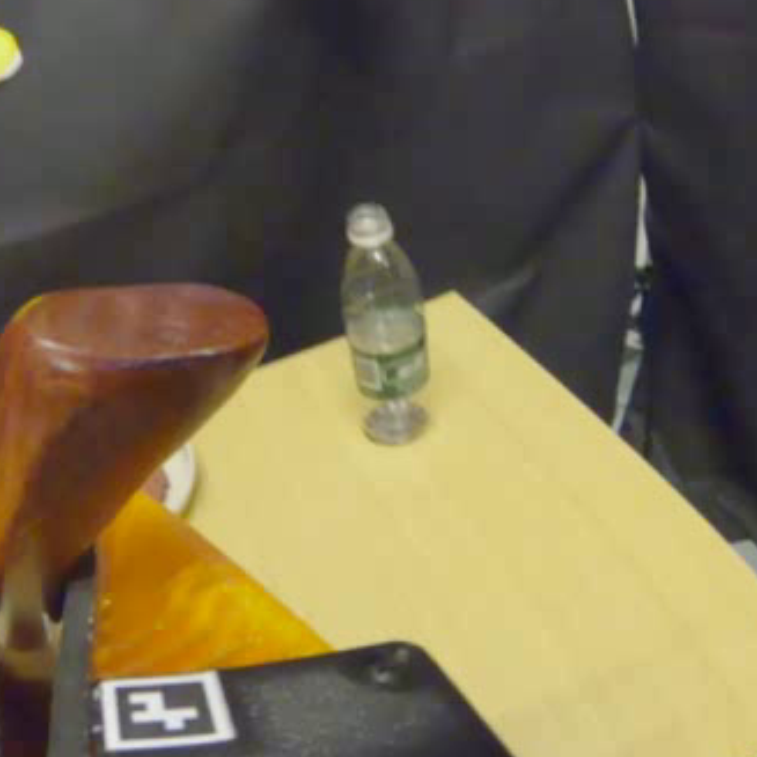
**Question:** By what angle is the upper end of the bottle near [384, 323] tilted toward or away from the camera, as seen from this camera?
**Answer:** 27 degrees toward

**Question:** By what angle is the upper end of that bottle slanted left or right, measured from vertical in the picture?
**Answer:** 7 degrees left

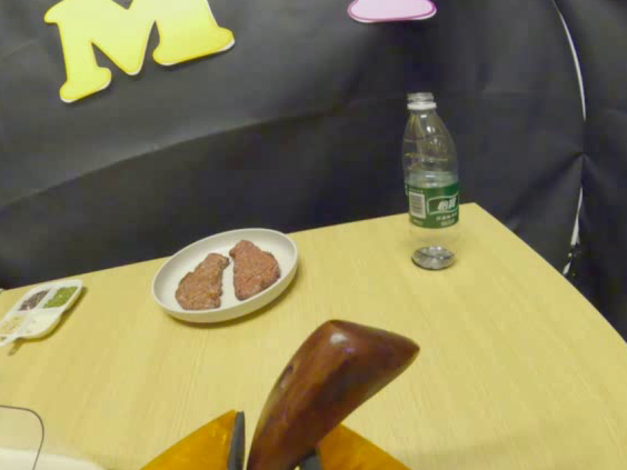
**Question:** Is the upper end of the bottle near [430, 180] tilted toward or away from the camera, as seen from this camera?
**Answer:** Toward

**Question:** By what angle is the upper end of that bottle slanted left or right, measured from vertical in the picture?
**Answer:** 5 degrees left

